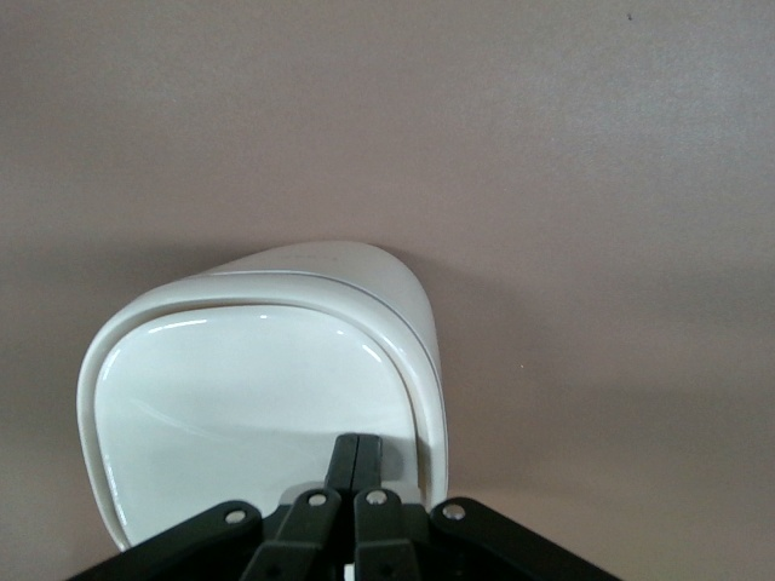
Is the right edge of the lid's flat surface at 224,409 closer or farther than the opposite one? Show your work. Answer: Normal (right, down, forward): [-0.13, 0.31, -0.94]
Result: Closer
